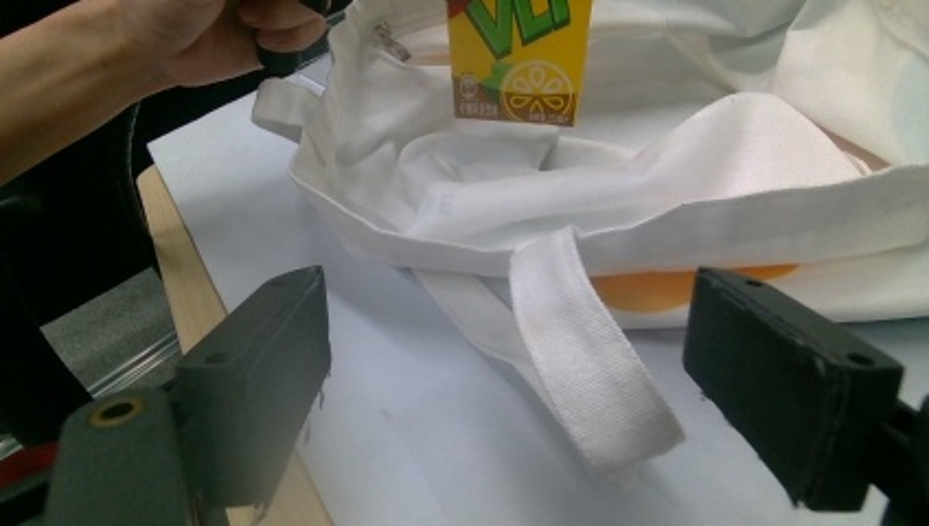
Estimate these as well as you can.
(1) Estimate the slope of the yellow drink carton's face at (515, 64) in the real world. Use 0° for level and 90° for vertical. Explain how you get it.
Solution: Normal (right, down, forward): [-0.20, 0.71, -0.67]
Up: [-0.27, -0.67, -0.69]
Result: 88 degrees
